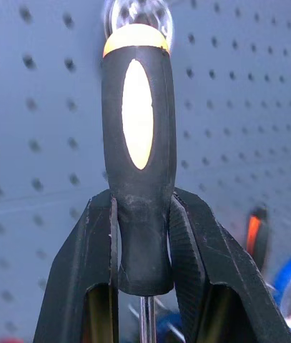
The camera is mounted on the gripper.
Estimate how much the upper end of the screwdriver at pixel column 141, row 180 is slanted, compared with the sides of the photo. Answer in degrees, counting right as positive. -3
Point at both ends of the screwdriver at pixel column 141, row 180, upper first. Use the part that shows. column 134, row 24 and column 148, row 342
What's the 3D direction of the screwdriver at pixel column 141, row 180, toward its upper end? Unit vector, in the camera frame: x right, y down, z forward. (-0.04, -1.00, 0.01)
